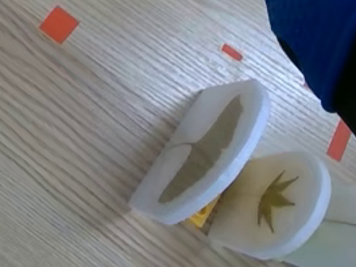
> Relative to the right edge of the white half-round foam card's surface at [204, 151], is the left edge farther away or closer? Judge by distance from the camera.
farther away
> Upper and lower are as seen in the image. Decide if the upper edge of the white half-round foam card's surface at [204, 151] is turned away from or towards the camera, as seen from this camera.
away from the camera
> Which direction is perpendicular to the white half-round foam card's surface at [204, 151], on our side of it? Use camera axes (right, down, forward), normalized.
x=-0.73, y=-0.62, z=-0.29
